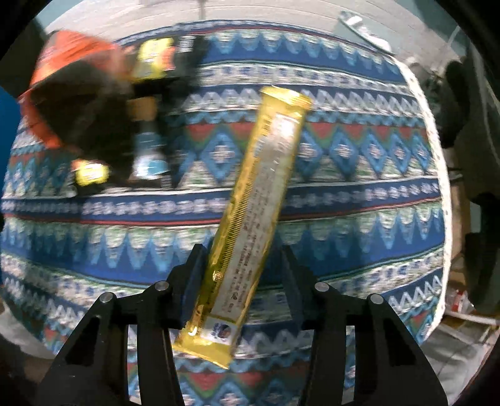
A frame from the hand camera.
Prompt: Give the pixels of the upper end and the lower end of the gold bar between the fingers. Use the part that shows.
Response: x=288, y=89 and x=204, y=362

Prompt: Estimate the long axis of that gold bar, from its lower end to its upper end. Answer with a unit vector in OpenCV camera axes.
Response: (0.29, -0.94, 0.18)

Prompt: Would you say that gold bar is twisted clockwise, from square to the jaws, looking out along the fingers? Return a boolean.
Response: true

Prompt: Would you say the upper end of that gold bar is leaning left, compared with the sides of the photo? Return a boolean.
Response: false

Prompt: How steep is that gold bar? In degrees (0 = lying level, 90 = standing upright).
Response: 3°

